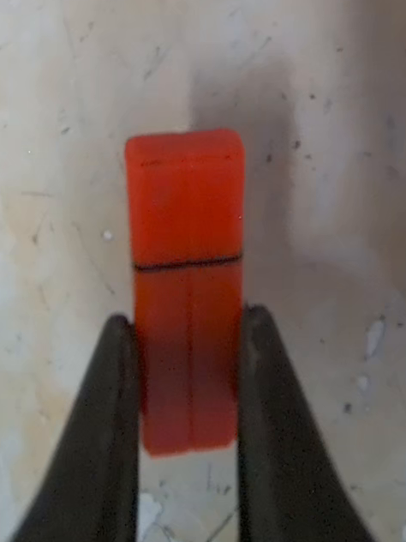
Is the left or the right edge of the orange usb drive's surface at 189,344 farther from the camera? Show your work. Normal (right, down, forward): [0.16, 0.60, -0.78]
Result: The right edge.
